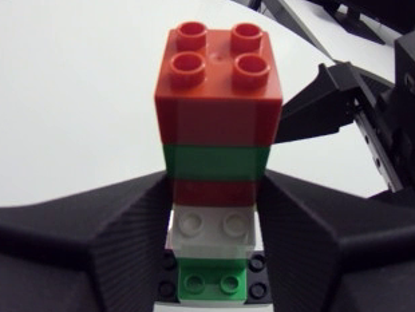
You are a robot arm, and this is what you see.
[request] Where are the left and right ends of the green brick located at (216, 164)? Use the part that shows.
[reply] (163, 161) and (269, 165)
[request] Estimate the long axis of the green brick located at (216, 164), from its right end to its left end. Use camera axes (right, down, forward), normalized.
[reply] x=-1.00, y=-0.04, z=0.00
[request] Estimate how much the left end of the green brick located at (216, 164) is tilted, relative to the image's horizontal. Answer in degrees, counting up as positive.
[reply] 2
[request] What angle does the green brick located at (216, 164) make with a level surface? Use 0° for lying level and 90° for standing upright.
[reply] 19°
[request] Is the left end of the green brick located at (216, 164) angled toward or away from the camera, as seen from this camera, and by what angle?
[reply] 2° toward
